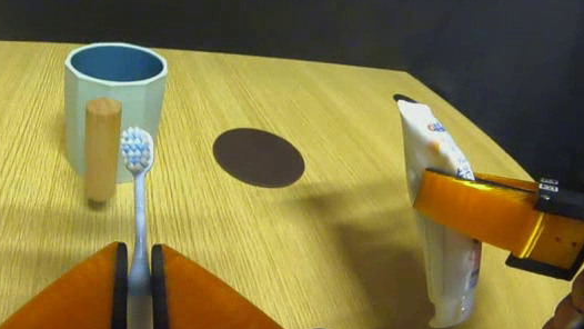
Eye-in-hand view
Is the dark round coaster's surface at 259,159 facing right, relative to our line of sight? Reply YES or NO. YES
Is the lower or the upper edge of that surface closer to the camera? Lower
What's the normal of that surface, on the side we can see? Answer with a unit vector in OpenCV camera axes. [0.34, -0.73, -0.59]
